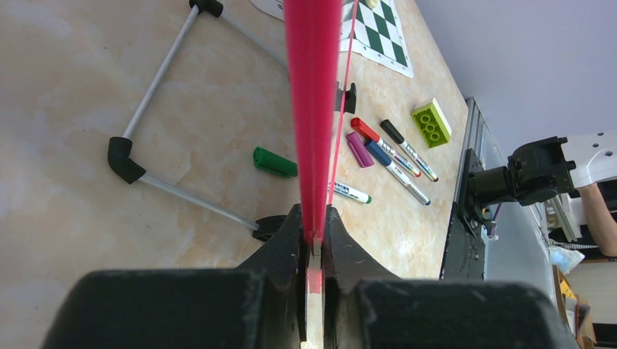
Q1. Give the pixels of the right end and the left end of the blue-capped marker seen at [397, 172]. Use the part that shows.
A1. [429, 204] and [366, 142]

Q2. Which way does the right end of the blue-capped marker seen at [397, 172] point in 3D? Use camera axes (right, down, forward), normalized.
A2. [0.68, 0.52, 0.52]

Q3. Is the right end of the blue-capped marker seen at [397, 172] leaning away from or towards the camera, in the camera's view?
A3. Away.

